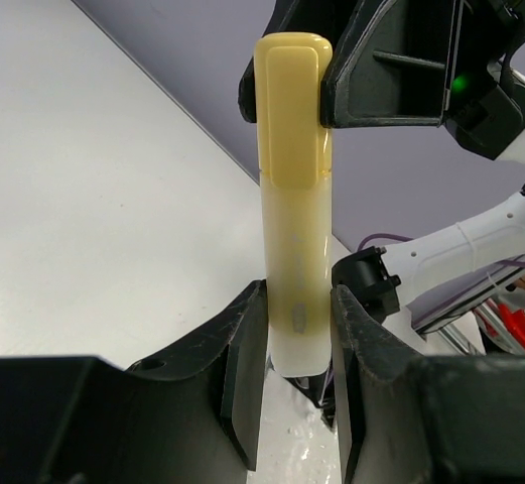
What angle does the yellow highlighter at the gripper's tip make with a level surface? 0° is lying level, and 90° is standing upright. 44°
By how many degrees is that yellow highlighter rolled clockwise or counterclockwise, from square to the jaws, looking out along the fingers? counterclockwise by 1°
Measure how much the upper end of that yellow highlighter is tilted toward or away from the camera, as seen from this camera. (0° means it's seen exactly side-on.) toward by 22°
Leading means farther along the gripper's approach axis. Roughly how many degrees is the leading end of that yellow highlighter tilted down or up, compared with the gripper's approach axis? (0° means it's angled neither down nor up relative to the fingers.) up by 63°
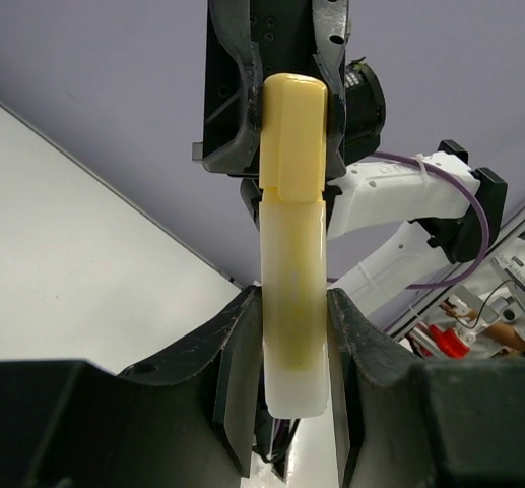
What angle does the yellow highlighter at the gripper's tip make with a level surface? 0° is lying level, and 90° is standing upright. 46°
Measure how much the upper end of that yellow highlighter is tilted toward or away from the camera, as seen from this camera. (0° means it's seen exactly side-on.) toward by 6°
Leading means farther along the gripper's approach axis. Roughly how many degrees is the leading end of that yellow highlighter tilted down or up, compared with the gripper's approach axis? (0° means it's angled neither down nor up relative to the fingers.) up by 45°
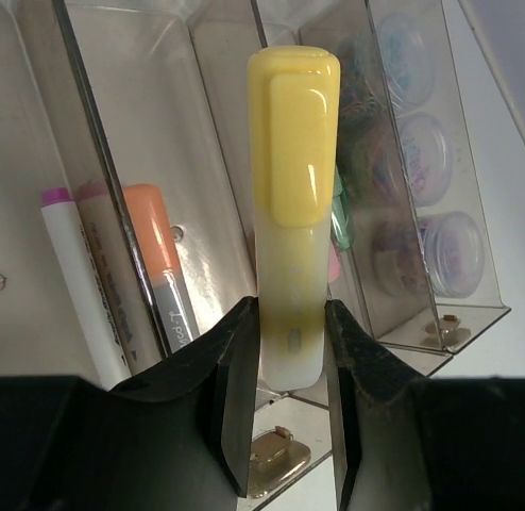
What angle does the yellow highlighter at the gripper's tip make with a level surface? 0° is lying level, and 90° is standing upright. 27°
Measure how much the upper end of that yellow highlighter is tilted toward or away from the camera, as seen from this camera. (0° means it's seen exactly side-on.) toward by 31°
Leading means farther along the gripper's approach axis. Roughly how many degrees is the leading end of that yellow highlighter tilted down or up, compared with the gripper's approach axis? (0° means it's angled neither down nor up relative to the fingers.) up by 70°
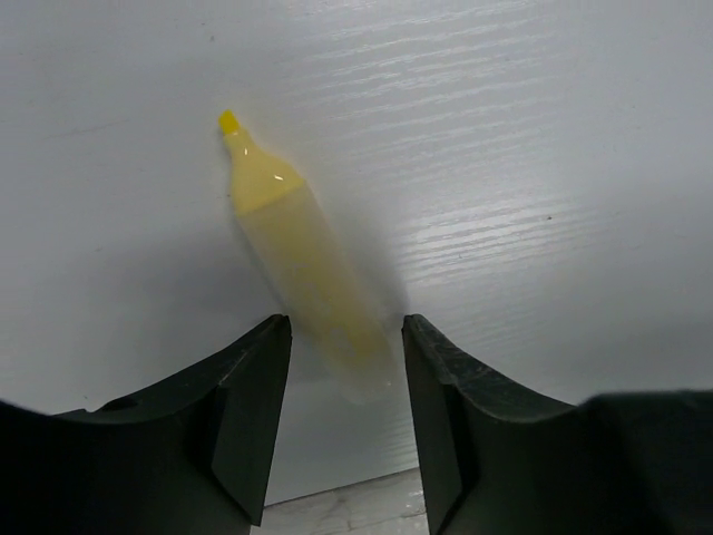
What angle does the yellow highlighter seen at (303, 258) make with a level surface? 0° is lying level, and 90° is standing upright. 0°
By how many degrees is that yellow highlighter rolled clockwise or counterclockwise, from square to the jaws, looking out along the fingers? counterclockwise by 27°
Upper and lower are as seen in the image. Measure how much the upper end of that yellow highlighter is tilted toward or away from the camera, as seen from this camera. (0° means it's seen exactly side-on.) toward by 19°
